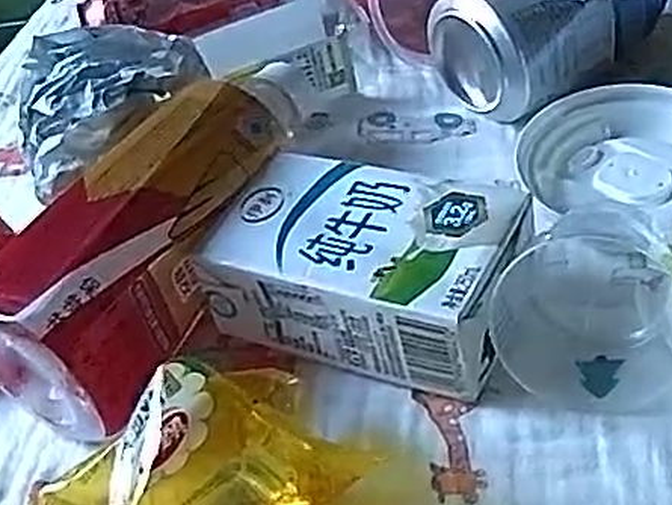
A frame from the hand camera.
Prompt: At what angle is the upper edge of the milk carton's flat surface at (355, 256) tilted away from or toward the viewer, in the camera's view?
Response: Away from the viewer by 49°

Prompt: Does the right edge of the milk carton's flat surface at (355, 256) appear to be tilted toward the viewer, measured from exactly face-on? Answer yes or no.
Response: Yes

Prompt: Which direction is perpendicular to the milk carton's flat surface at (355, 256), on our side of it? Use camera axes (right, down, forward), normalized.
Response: (-0.21, -0.75, -0.63)

